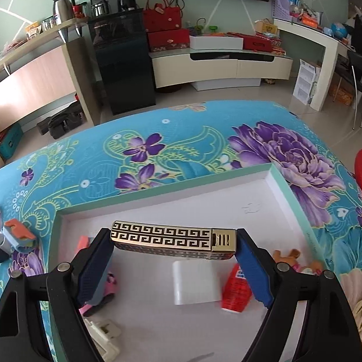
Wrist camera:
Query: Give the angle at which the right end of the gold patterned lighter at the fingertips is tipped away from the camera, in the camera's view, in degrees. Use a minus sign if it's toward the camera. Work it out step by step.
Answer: Ends: right (236, 245); left (110, 233)
Axis, left to right (right, down, forward): [1.00, 0.07, -0.04]
Result: -4
